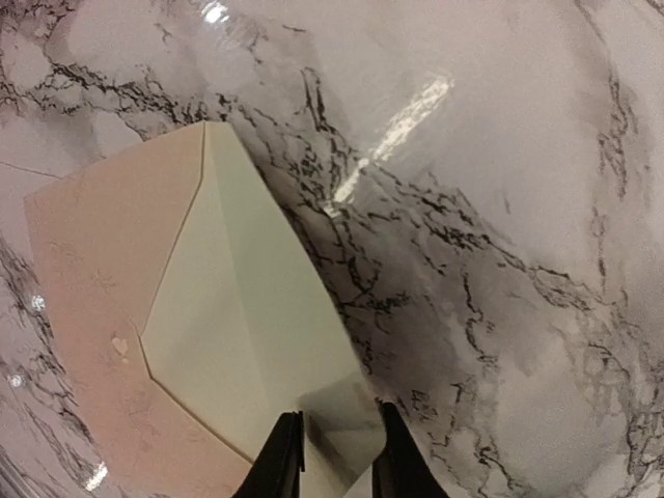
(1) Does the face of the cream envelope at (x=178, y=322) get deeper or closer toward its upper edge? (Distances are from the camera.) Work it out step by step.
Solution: Normal (right, down, forward): [-0.18, 0.15, -0.97]
Result: Closer
